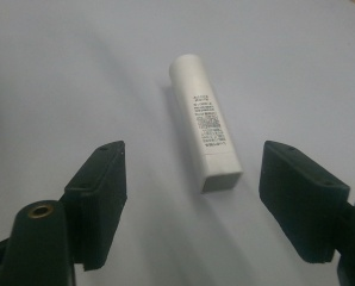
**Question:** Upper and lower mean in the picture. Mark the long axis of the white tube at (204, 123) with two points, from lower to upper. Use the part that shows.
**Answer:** (228, 189) and (179, 56)

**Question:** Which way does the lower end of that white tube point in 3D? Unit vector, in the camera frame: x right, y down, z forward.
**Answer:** [0.22, 0.80, -0.56]

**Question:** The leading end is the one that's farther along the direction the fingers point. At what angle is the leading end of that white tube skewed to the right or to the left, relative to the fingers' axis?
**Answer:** To the left by 14 degrees.

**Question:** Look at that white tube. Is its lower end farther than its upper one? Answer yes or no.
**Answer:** No.

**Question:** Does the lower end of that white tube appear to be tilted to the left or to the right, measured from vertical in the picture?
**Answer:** To the right.

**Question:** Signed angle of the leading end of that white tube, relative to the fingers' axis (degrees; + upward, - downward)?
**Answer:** 37

